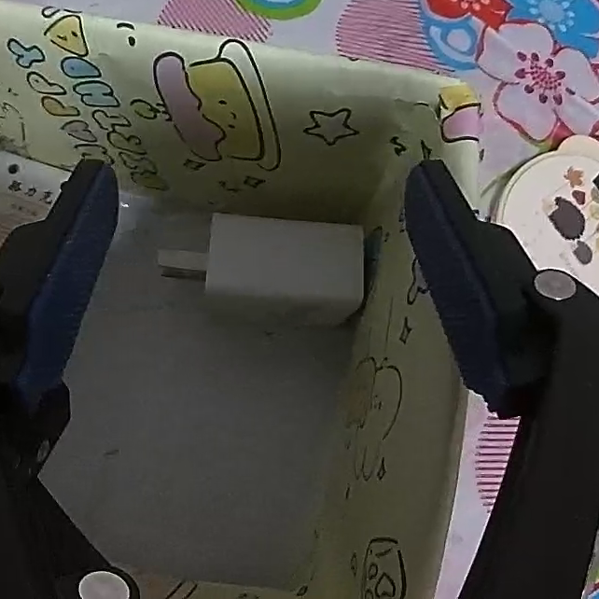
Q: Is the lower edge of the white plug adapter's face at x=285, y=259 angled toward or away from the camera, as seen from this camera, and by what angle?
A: Toward by 10°
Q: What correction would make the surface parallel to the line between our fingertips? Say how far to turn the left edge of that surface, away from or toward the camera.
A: Turn it away from the camera by 2°
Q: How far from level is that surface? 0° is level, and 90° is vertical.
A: 8°
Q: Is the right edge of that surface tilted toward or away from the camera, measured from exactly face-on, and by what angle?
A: Away by 5°
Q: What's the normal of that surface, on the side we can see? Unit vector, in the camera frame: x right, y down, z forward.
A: (0.10, -0.11, -0.99)
